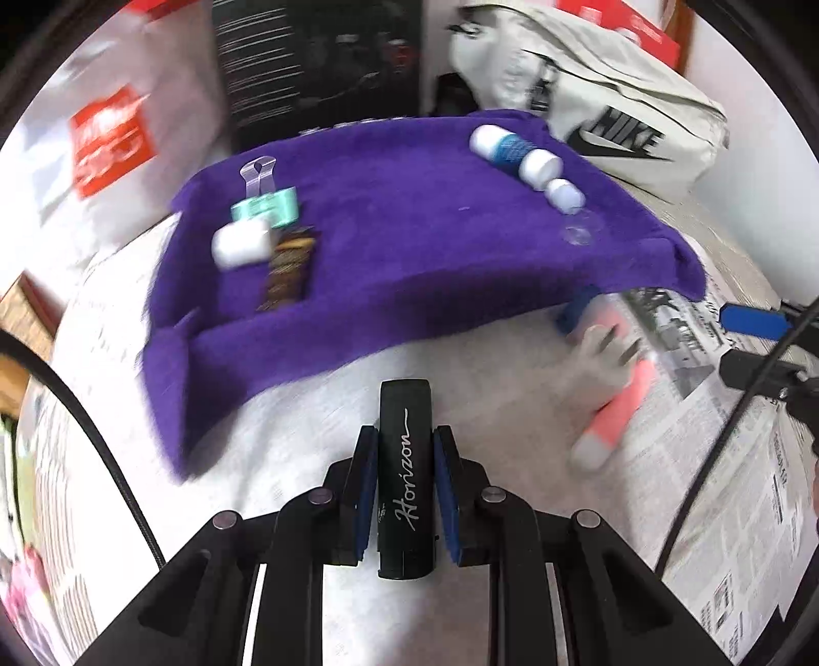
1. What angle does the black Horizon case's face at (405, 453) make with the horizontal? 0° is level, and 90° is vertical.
3 degrees
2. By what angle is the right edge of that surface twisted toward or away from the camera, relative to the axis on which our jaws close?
1 degree toward the camera
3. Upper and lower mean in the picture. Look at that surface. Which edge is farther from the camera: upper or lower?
the upper edge
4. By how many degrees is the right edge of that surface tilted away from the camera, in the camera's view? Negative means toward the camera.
0
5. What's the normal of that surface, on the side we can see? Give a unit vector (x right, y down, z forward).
(0.00, -0.60, -0.80)
